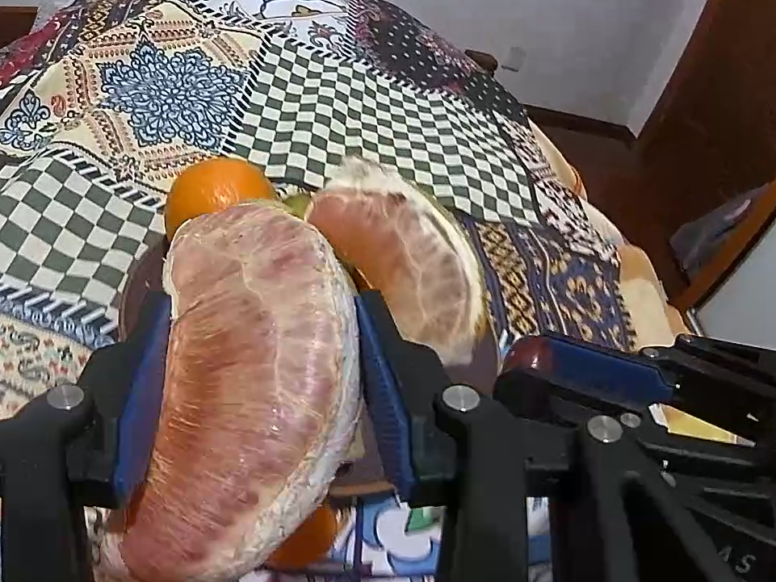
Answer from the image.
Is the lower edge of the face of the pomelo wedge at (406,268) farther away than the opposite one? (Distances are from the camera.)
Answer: No
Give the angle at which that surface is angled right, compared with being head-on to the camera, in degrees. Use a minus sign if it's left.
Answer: -20
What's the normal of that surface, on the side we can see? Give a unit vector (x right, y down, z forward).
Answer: [-0.36, -0.16, -0.92]
